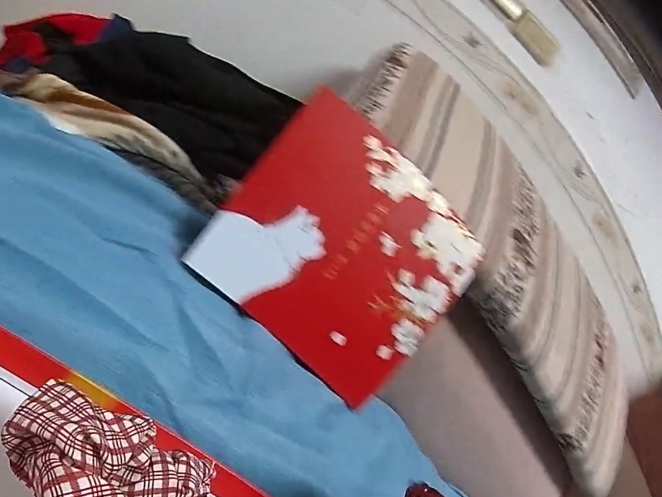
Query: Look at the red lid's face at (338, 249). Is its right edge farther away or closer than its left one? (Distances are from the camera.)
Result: Farther away
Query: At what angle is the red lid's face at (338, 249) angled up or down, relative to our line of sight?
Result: 3 degrees down
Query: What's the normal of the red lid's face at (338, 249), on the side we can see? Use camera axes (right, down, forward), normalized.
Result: x=0.28, y=0.04, z=-0.96
